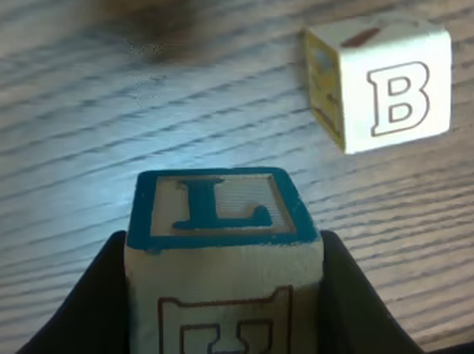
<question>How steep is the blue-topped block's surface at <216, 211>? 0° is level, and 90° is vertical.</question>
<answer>83 degrees.</answer>
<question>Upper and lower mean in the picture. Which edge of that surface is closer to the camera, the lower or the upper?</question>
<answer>The lower edge.</answer>
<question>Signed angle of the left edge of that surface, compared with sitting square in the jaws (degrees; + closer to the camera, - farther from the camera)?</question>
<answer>-2</answer>
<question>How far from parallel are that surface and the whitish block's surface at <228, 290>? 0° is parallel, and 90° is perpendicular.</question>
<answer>87 degrees.</answer>
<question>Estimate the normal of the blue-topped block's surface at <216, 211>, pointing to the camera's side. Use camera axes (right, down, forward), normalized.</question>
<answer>[-0.01, -0.91, -0.41]</answer>
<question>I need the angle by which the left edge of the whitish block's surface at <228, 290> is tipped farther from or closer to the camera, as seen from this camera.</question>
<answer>7 degrees closer to the camera.</answer>
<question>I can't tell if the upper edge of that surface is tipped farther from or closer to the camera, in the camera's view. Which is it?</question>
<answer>Closer to the camera.</answer>
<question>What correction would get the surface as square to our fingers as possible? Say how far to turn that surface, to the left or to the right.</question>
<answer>Turn it 5 degrees to the left.</answer>
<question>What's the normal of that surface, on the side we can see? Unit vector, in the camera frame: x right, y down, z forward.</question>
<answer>[0.12, 0.35, -0.93]</answer>
